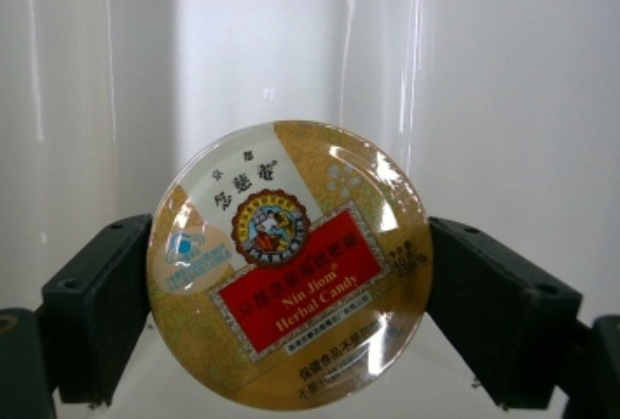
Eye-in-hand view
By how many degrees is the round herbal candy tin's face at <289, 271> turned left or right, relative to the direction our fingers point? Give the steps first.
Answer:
Normal (right, down, forward): [0.20, 0.06, -0.98]
Fingers: [-0.15, -0.31, 0.94]
Result: right by 2°
